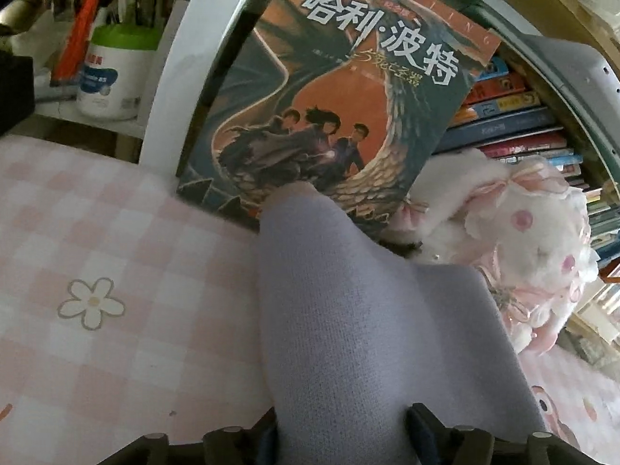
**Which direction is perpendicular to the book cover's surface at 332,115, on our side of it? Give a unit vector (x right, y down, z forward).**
x=-0.12, y=0.23, z=-0.96

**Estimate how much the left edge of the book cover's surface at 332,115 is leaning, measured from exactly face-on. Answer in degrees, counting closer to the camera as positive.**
-4

